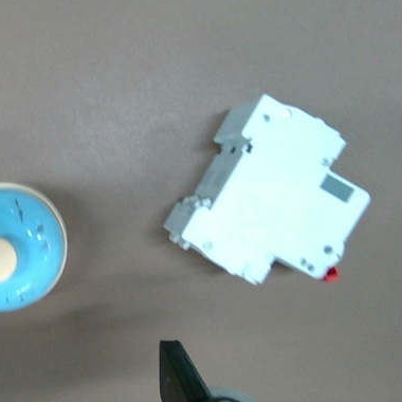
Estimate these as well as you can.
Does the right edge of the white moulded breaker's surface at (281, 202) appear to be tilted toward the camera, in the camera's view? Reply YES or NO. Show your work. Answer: Normal (right, down, forward): (0.32, 0.07, -0.95)
Result: NO
